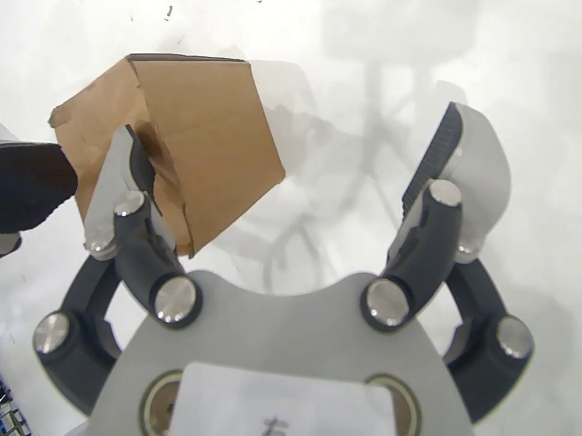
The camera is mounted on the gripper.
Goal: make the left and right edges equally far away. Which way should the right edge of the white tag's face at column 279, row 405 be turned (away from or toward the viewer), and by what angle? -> turn it away from the viewer by 2 degrees
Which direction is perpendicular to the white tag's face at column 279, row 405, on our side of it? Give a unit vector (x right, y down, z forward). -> [0.00, -0.52, -0.85]
